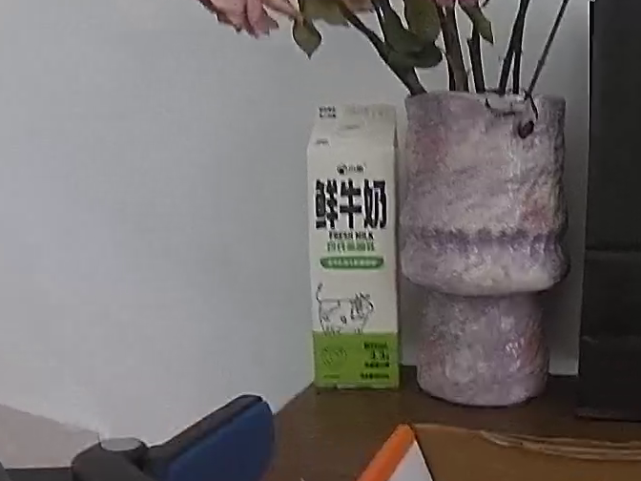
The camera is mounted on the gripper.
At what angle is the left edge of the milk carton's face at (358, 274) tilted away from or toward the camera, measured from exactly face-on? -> 7° away
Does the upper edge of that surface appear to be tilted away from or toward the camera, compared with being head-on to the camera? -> toward
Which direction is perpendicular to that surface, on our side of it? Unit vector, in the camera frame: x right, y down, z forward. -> x=-0.17, y=0.13, z=-0.98
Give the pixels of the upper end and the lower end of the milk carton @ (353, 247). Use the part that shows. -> (353, 105) and (357, 389)
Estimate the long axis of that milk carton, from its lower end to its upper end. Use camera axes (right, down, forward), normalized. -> x=-0.02, y=-0.99, z=-0.12
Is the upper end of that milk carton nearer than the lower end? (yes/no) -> yes
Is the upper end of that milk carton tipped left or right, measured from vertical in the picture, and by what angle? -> 1° left
